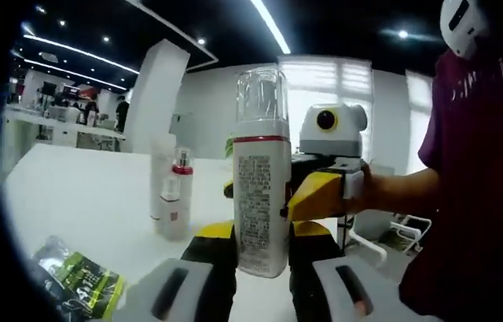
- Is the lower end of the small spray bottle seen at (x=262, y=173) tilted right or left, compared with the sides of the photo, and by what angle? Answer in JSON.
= {"direction": "none", "degrees": 0}
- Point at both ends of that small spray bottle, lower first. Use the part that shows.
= (x=261, y=277) and (x=262, y=67)
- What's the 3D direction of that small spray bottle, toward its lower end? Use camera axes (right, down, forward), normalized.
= x=-0.01, y=1.00, z=0.01
